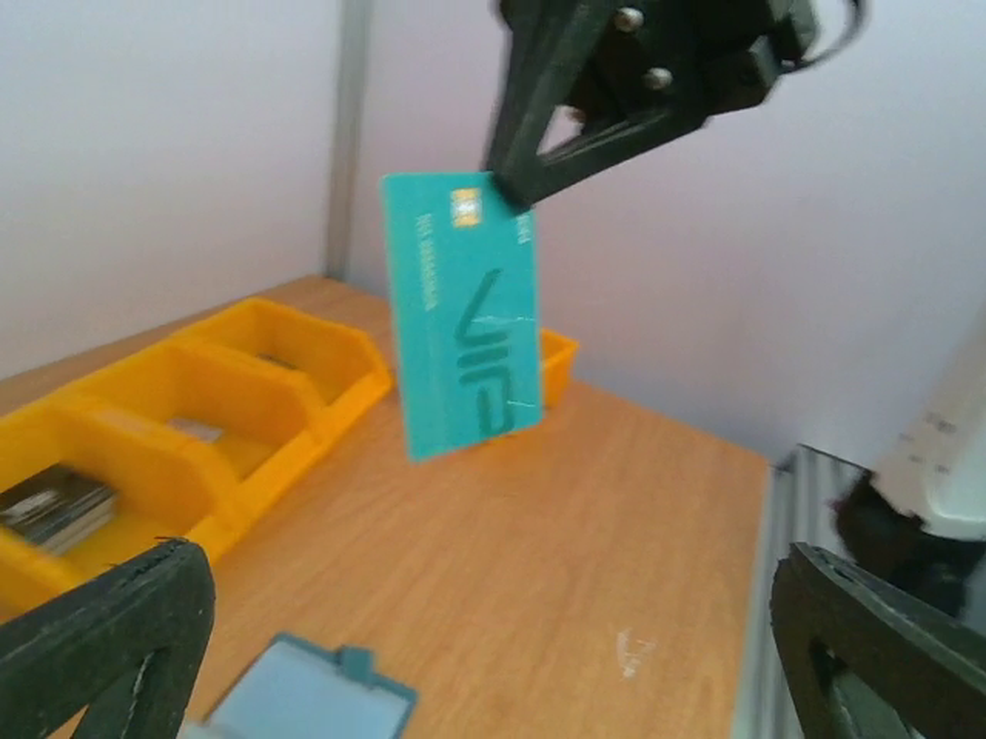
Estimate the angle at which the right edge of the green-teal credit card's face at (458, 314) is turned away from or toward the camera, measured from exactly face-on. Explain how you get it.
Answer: Normal (right, down, forward): (0.51, 0.19, -0.84)
Result: 28 deg away from the camera
